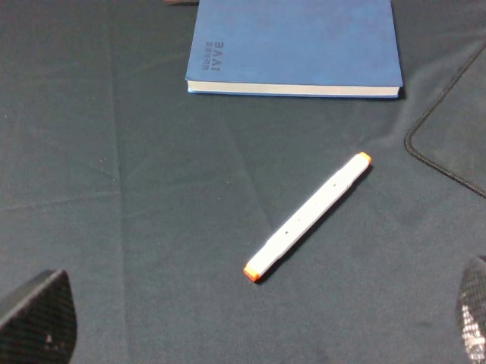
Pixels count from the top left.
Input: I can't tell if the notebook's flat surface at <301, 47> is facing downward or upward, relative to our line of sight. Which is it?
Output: Up
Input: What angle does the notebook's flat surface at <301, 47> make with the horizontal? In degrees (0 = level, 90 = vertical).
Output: 3 deg
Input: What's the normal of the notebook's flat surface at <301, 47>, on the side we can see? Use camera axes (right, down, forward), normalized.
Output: [-0.07, -0.53, -0.84]
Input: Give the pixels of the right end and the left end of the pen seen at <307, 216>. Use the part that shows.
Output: <370, 156> and <246, 275>
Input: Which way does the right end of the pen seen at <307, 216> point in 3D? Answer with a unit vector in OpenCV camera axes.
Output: [0.71, -0.62, 0.33]
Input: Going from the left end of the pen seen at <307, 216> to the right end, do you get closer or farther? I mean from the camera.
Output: Farther
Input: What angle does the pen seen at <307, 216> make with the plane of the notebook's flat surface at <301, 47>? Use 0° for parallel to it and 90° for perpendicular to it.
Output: 0 deg
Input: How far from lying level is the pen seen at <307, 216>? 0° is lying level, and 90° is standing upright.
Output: 2 deg
